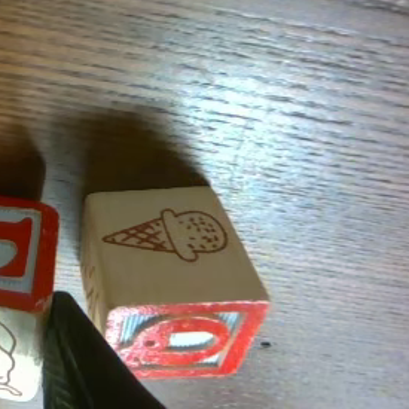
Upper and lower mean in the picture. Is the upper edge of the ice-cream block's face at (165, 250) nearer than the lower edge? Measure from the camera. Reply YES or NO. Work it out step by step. Normal (right, down, forward): x=0.20, y=-0.67, z=-0.71
Result: NO
